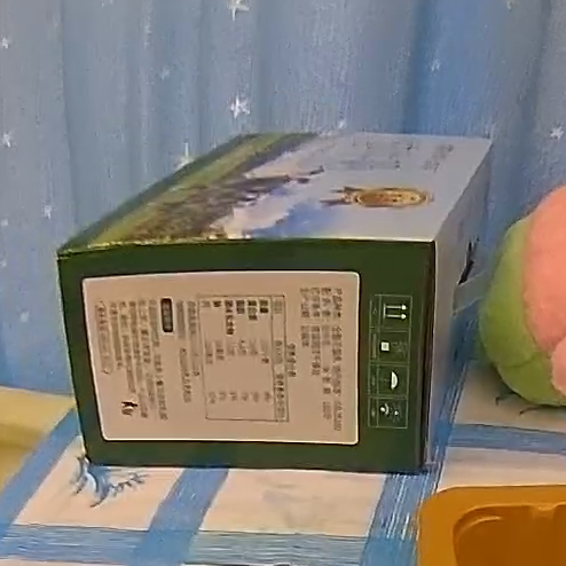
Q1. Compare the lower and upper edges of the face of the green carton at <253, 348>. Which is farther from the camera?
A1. lower

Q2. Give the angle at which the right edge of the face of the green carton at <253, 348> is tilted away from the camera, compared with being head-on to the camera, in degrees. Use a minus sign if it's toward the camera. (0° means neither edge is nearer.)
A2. -20

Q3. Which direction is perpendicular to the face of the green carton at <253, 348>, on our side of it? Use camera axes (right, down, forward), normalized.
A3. x=-0.29, y=0.31, z=-0.90

